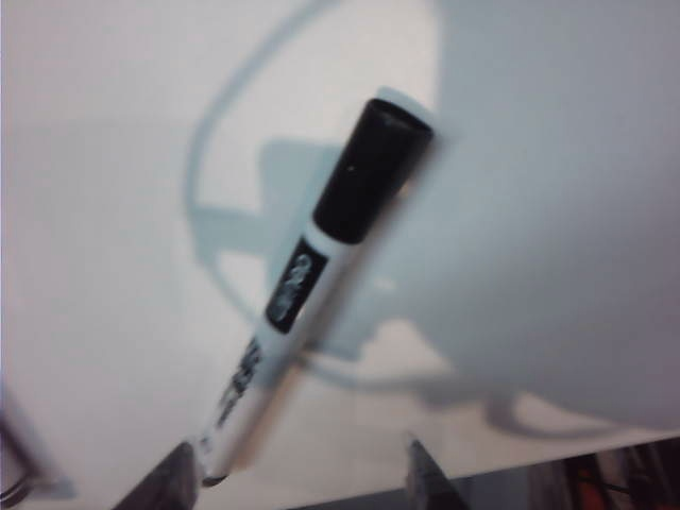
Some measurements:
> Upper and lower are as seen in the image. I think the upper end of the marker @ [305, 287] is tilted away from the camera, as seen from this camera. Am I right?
No
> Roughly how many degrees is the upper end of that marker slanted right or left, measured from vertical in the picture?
28 degrees right
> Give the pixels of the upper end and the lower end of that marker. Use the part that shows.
[402, 108] and [199, 483]
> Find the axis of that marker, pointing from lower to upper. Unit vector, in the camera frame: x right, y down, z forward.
(0.42, -0.75, -0.51)
